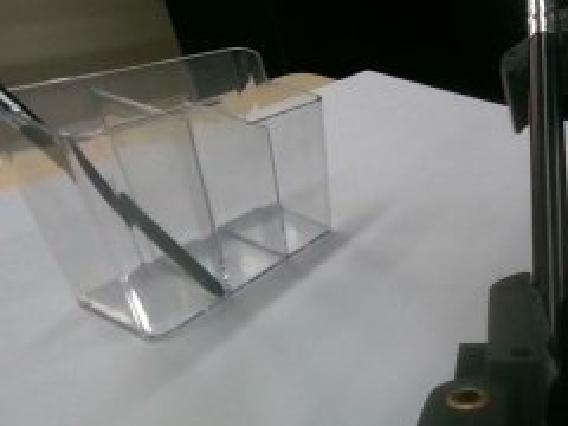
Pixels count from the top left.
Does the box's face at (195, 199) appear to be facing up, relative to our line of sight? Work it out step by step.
Normal (right, down, forward): x=0.69, y=0.31, z=-0.65
Result: no
